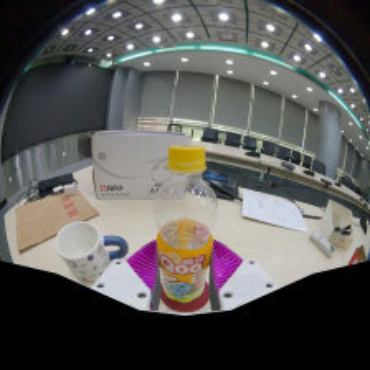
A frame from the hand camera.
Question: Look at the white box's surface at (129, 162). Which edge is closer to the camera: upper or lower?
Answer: The upper edge

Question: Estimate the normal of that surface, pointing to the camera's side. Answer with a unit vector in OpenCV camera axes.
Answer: x=0.26, y=0.43, z=-0.86

